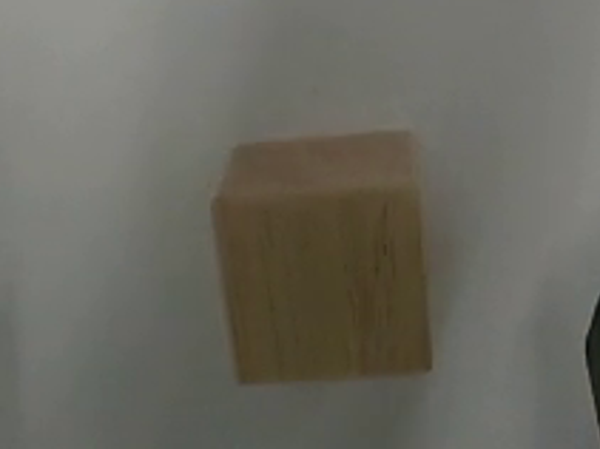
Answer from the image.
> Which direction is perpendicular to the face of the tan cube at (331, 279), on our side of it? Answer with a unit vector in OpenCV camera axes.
[-0.06, 0.32, -0.95]
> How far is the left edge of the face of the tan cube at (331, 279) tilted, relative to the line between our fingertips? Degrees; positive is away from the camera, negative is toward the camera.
3
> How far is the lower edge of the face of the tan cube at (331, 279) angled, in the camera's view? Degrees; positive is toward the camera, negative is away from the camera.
-22
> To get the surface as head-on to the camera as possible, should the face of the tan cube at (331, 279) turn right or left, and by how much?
Turn it right by 2 deg.
